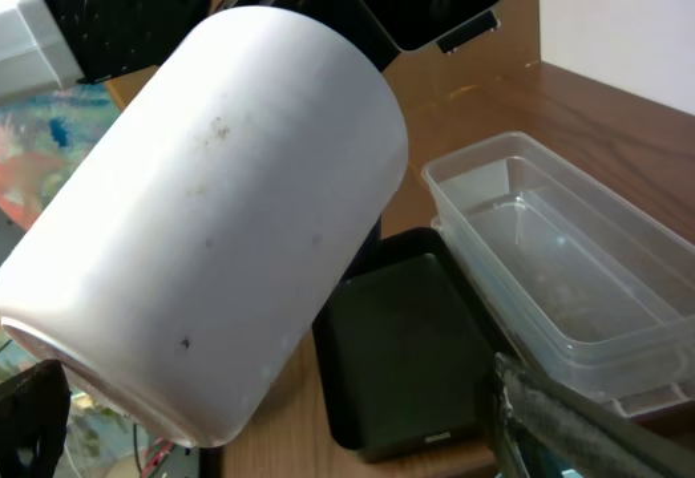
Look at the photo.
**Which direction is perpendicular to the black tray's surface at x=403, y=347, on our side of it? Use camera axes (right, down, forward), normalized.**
(-0.27, -0.74, -0.61)

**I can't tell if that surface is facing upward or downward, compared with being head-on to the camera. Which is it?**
up

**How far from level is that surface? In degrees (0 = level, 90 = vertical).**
1°

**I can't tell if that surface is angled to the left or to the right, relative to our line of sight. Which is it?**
left

